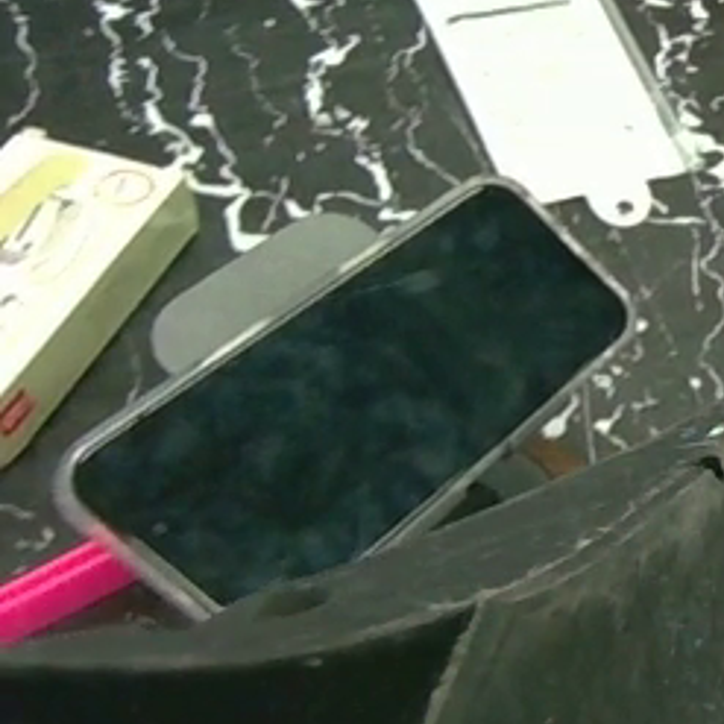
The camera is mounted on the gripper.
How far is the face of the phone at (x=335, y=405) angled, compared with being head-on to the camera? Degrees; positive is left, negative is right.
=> -10
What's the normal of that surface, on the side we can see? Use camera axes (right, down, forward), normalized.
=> x=0.18, y=-0.24, z=-0.95
